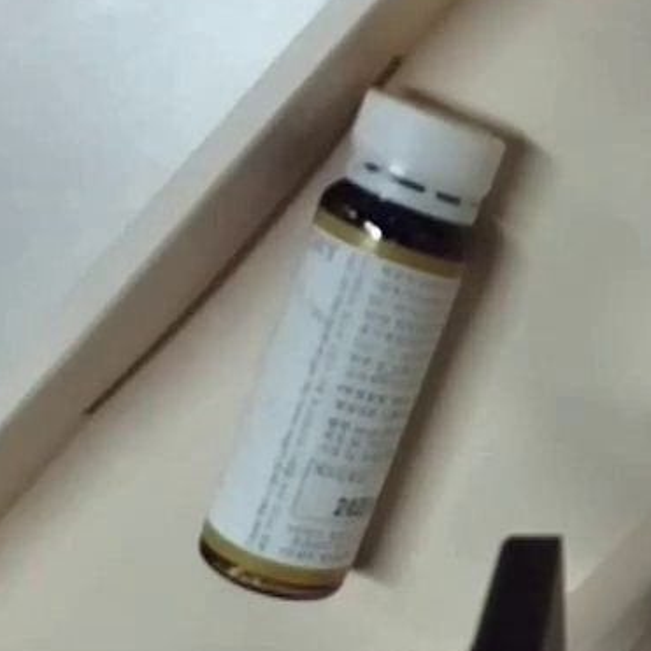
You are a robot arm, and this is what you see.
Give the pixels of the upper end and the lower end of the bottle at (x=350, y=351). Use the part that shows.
(x=436, y=111) and (x=264, y=592)
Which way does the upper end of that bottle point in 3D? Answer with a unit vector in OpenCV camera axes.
(0.32, -0.92, -0.22)
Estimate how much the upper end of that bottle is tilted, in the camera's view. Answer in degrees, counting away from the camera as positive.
-14
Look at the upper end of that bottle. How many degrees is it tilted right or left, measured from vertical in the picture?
20° right.
